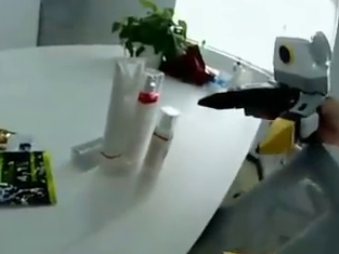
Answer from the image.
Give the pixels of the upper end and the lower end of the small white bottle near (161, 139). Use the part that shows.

(171, 106) and (150, 171)

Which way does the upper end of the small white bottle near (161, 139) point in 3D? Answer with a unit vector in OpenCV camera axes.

[0.29, -0.89, -0.34]

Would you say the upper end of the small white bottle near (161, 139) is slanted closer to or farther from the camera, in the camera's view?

closer

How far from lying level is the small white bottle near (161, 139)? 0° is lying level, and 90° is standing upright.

86 degrees

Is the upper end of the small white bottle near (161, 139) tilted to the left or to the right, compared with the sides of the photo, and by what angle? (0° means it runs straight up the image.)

17 degrees right

